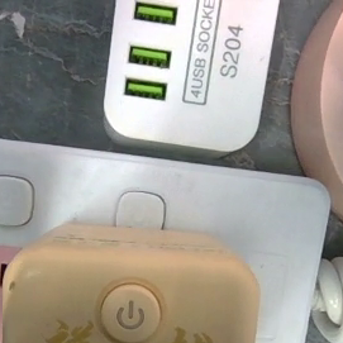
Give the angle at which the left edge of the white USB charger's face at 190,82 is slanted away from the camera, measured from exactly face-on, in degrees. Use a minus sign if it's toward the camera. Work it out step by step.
Normal (right, down, forward): [0.10, -0.03, -1.00]
Result: -7
